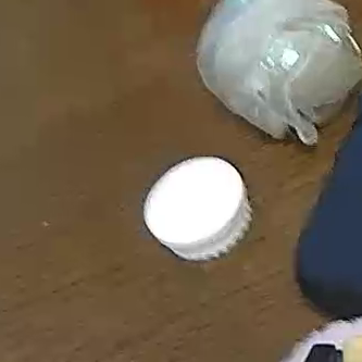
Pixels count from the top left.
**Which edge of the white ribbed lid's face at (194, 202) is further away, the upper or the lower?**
Upper

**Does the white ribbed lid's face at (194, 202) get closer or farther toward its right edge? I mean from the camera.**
Closer

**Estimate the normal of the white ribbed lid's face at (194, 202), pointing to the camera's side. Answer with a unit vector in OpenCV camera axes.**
(-0.38, -0.59, -0.71)

